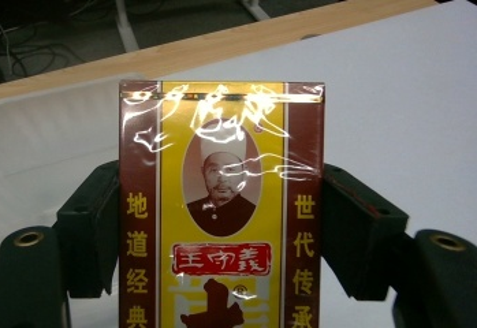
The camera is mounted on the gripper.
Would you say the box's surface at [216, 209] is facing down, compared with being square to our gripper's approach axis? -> nope
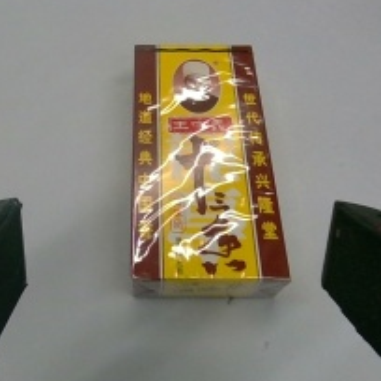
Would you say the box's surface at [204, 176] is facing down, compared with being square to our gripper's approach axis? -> nope
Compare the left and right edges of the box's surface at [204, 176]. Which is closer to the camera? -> the left edge
